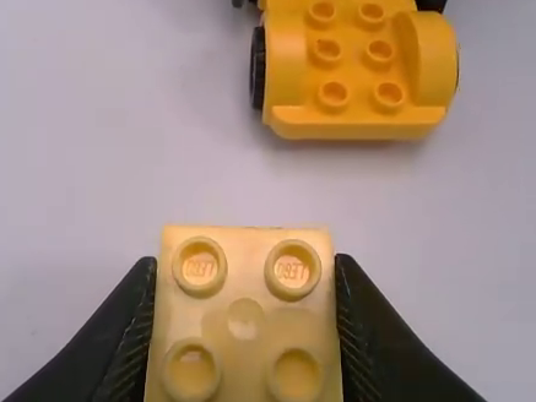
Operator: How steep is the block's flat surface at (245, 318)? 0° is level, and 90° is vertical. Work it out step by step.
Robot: Normal (right, down, forward): x=0.06, y=-0.27, z=-0.96
Up: x=0.08, y=-0.37, z=-0.93
Result: 6 degrees
